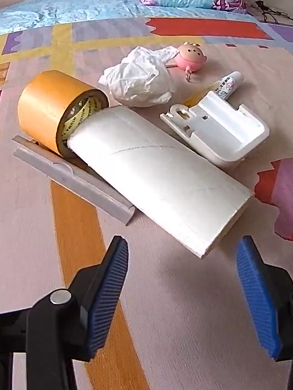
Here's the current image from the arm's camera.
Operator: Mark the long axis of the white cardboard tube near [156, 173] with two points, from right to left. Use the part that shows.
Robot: [228, 230] and [85, 115]
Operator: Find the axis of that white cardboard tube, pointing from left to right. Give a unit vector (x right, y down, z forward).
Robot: [0.70, 0.60, -0.37]
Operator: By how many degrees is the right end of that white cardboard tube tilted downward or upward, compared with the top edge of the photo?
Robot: 39 degrees down
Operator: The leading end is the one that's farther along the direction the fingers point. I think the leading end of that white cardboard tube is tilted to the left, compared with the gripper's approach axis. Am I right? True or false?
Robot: True
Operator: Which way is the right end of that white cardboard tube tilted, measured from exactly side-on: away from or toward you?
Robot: Toward
